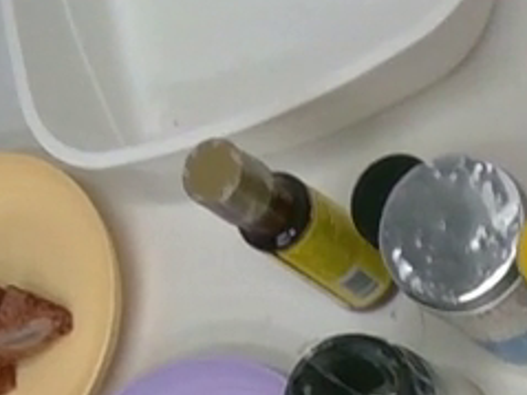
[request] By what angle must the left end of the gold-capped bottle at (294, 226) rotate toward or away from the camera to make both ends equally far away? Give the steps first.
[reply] Ends: left (191, 151); right (391, 295)
Axis, right to left (right, down, forward): [-0.56, -0.39, -0.73]
Result: turn it 50° away from the camera
